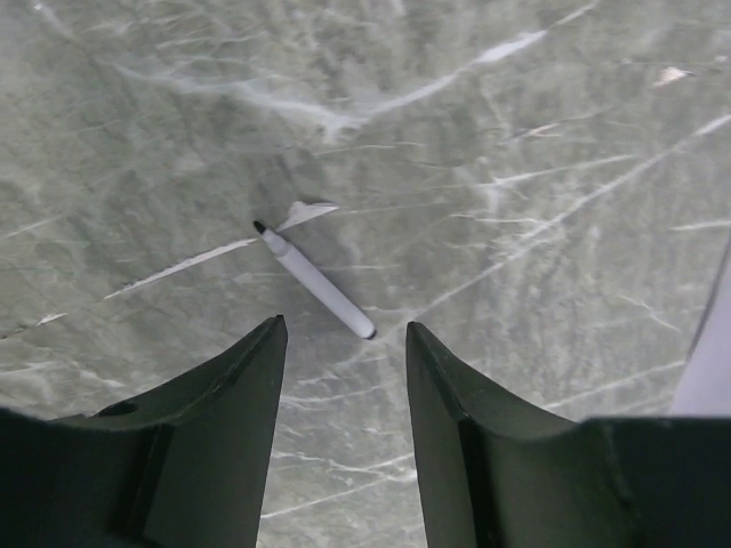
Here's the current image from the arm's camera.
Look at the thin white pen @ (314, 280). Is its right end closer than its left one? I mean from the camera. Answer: No.
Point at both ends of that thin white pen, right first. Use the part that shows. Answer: (373, 337) and (253, 222)
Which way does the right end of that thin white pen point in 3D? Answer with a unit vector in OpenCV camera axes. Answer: (0.53, 0.58, 0.61)
